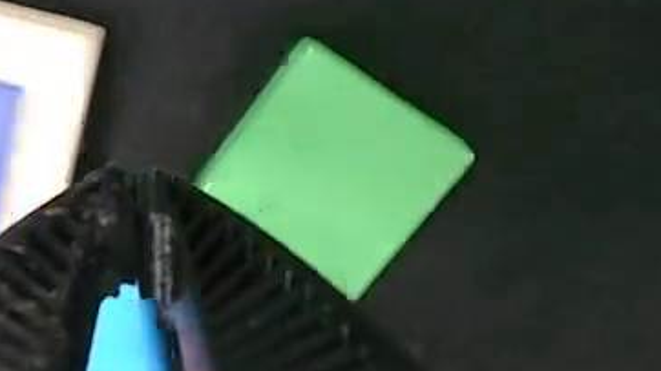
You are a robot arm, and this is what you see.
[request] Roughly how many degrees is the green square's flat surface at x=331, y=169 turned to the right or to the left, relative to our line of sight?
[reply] to the right by 7°
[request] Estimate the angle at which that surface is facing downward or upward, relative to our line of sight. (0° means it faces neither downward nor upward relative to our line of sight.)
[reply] downward by 24°
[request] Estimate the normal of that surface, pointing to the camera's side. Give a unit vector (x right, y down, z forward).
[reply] [0.11, 0.42, -0.90]
